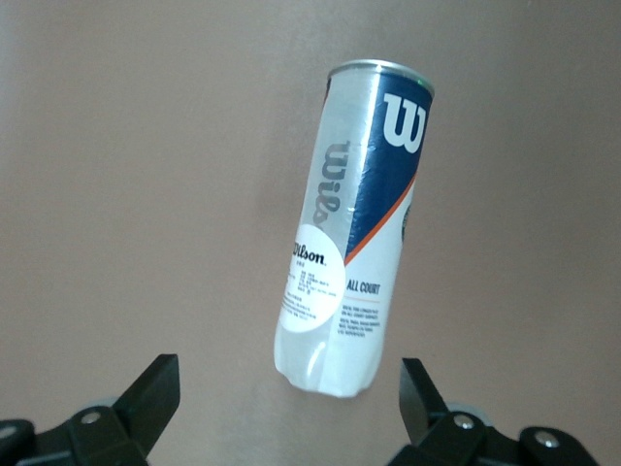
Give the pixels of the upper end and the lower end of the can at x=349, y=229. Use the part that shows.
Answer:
x=381, y=60 and x=319, y=393
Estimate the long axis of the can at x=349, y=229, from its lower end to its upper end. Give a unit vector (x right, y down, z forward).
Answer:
x=0.18, y=-0.98, z=0.00
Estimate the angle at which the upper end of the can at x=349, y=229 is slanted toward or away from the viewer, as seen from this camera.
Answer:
2° away from the viewer
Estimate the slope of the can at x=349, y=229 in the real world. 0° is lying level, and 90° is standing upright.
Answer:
1°
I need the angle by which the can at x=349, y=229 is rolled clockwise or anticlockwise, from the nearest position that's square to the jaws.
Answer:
12° clockwise
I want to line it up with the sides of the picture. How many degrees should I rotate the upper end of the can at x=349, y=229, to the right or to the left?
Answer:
turn it 11° to the left
